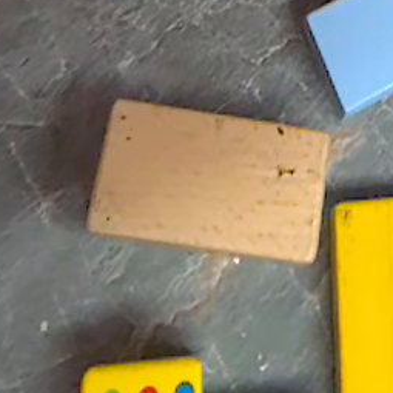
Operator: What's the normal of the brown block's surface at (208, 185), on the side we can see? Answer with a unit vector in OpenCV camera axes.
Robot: (-0.02, -0.07, -1.00)
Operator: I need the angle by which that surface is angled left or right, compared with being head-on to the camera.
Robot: 0 deg
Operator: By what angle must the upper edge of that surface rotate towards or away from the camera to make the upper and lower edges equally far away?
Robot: turn it 4 deg towards the camera
